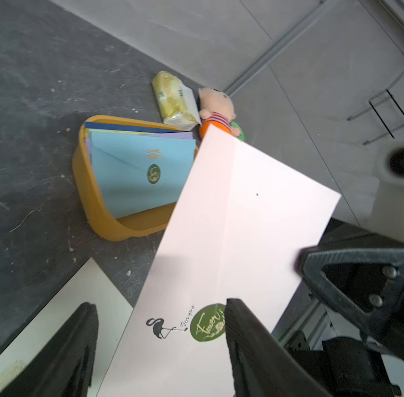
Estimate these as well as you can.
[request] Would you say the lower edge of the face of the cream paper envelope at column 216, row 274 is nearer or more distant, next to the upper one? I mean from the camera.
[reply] more distant
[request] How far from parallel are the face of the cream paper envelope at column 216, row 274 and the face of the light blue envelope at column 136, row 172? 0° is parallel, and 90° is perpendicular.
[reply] 34 degrees
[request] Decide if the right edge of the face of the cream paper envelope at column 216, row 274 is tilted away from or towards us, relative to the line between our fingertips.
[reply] away
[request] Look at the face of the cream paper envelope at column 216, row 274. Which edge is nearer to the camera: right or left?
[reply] left
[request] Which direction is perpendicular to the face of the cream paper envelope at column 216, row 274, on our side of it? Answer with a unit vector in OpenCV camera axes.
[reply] (0.37, 0.24, -0.90)
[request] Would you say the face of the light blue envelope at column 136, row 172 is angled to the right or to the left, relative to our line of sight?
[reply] right
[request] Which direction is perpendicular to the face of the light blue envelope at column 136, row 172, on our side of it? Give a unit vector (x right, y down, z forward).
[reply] (0.82, 0.18, -0.54)
